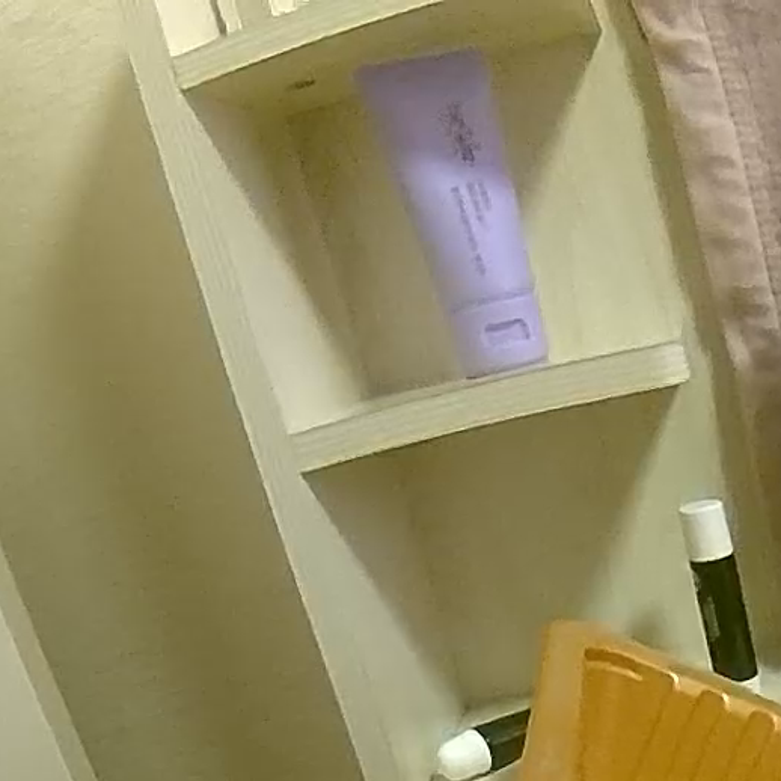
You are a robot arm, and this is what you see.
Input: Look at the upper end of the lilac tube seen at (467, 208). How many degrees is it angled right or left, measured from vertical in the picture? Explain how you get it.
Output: Ends: upper (418, 51); lower (514, 368)
Result: 17 deg left
